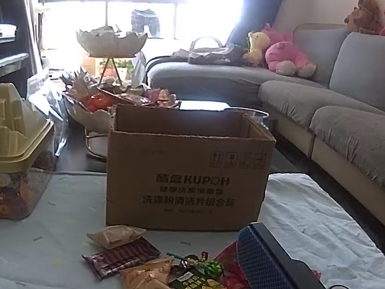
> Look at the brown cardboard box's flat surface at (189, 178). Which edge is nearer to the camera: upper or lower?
Upper
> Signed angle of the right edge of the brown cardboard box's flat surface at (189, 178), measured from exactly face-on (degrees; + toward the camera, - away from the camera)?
-8
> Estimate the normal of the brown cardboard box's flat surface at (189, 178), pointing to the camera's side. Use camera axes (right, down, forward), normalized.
(0.14, 0.37, -0.92)
